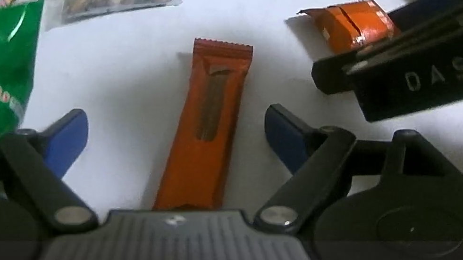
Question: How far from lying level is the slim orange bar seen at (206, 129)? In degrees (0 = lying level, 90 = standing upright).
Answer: 1 degree

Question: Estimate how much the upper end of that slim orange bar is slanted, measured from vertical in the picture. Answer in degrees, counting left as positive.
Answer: -12

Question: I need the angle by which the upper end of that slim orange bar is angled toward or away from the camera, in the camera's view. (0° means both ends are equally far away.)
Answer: away by 37 degrees

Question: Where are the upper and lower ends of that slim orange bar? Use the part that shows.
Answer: (224, 40) and (185, 217)

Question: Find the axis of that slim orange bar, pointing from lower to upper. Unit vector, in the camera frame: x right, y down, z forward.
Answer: [0.12, -0.81, 0.57]

